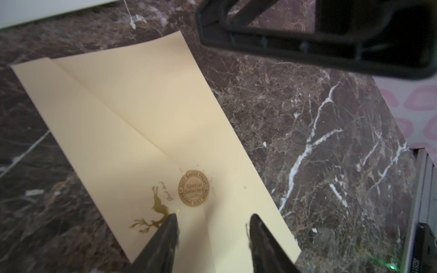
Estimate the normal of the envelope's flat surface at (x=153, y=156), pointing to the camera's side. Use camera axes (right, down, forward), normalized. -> [0.46, -0.22, -0.86]
